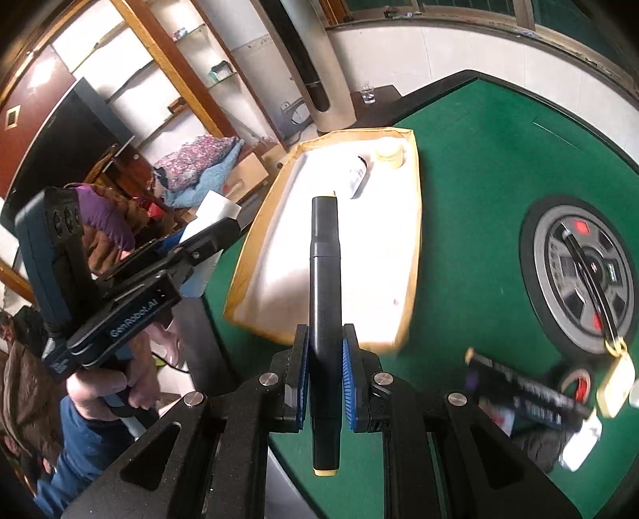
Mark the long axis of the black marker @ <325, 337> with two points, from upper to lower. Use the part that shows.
<324, 196> and <326, 476>
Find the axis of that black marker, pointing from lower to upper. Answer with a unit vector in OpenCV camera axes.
x=0.00, y=-0.96, z=0.28
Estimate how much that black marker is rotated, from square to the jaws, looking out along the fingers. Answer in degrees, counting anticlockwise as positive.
1
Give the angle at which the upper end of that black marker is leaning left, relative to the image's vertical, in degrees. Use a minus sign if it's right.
0
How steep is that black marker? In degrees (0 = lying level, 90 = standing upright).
15°
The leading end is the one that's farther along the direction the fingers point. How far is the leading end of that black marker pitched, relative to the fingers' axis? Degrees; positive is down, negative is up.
-62
